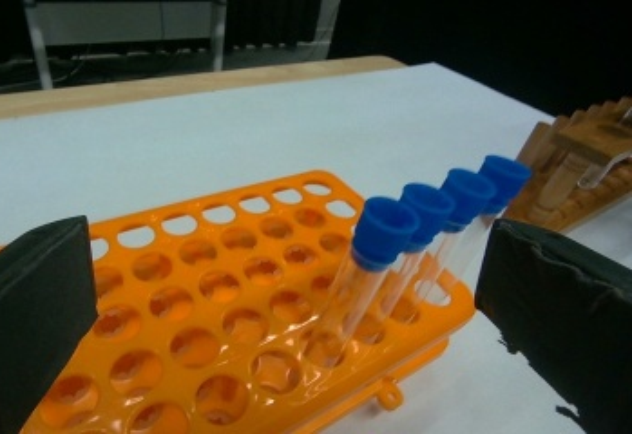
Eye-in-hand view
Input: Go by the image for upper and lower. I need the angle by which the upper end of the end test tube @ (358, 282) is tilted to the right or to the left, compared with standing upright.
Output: right by 1 degree
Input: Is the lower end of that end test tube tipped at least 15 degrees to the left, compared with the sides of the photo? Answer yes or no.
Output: yes
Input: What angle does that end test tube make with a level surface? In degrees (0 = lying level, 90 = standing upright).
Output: 88 degrees
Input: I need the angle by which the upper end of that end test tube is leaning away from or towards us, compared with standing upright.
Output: towards by 2 degrees
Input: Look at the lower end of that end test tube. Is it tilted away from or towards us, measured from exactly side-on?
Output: away
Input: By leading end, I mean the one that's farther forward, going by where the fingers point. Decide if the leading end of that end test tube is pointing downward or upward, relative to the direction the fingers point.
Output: down
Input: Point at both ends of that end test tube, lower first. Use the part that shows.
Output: (318, 364) and (398, 201)
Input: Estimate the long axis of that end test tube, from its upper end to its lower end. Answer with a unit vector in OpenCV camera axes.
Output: x=-0.23, y=0.73, z=0.64
